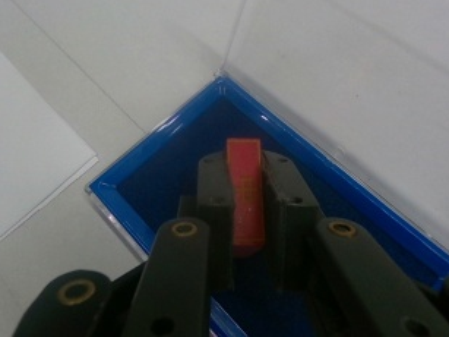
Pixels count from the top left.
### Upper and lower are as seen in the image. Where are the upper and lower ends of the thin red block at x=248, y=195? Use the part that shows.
x=244, y=137 and x=252, y=255

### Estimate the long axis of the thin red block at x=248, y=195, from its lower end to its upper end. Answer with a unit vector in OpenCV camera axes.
[-0.03, -0.91, 0.40]

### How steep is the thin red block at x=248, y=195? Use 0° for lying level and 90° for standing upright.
2°

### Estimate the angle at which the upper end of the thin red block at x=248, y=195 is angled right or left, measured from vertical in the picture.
4° left

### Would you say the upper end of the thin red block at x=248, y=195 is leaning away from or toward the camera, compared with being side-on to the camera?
Away

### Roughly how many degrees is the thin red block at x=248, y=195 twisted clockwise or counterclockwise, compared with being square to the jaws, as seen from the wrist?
2° counterclockwise

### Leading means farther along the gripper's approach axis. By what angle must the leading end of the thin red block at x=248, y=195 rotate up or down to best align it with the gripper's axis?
Turn it 47° down

